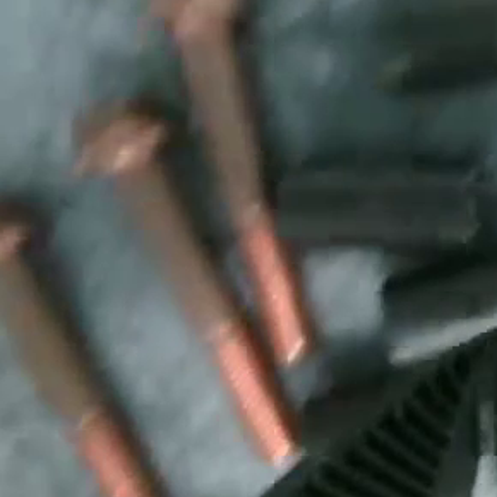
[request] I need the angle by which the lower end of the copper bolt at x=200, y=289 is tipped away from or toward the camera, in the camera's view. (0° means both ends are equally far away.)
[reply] away by 4°
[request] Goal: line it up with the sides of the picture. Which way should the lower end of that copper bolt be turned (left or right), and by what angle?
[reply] turn it left by 28°
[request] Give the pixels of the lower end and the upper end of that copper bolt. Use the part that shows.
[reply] x=289, y=456 and x=106, y=112
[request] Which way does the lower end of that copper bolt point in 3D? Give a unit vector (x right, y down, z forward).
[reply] (0.43, 0.90, 0.05)
